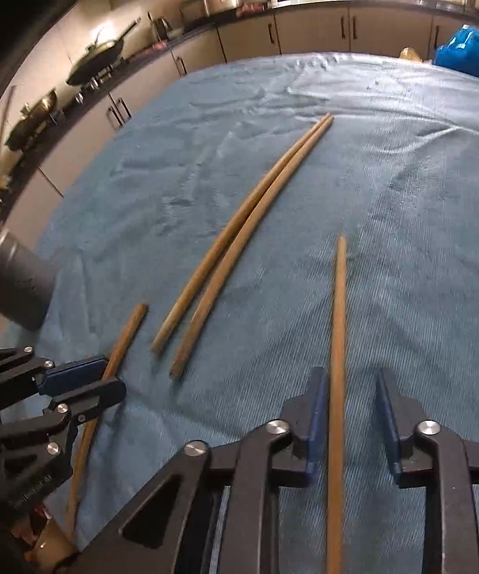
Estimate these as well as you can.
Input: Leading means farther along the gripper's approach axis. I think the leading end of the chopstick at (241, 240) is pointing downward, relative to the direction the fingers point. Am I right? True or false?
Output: False.
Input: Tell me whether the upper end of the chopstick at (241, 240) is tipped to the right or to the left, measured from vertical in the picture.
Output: To the right.
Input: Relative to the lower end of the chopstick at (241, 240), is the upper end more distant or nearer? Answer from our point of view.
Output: More distant.
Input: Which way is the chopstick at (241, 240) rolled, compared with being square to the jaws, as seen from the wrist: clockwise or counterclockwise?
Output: Clockwise.
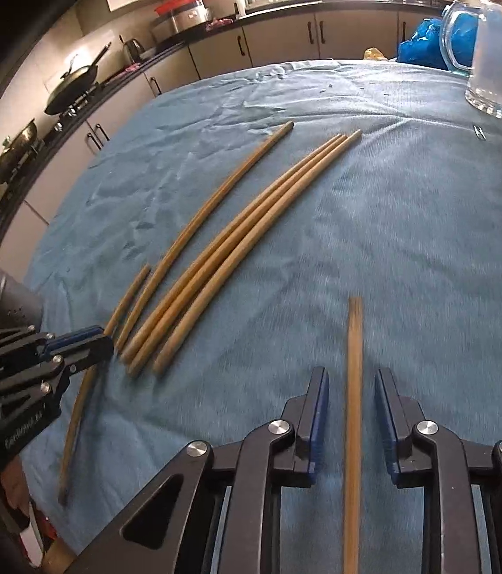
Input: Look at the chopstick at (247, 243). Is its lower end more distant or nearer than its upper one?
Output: Nearer.
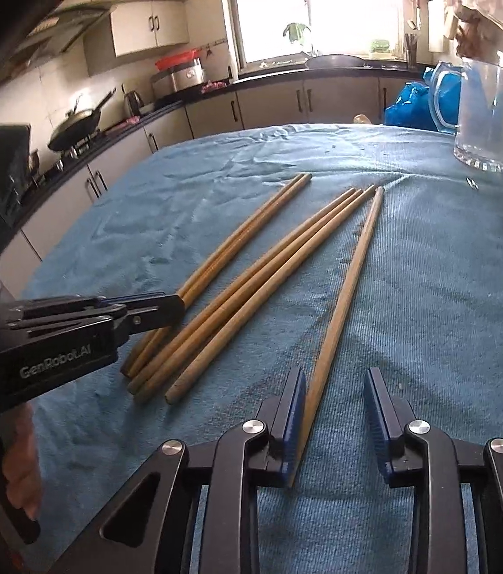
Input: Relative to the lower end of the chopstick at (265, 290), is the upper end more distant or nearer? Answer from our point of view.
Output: More distant.
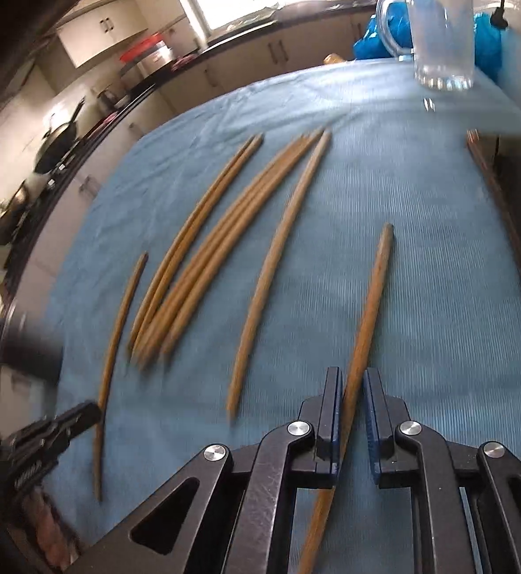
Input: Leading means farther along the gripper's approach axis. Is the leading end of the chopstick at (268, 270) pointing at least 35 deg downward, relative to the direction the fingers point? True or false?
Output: False.
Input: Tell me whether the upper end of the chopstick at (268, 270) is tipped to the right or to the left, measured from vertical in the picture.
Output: To the right.
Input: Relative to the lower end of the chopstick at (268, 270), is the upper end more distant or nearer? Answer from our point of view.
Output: More distant.
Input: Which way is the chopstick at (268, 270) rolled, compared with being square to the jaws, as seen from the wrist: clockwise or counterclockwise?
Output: Clockwise.
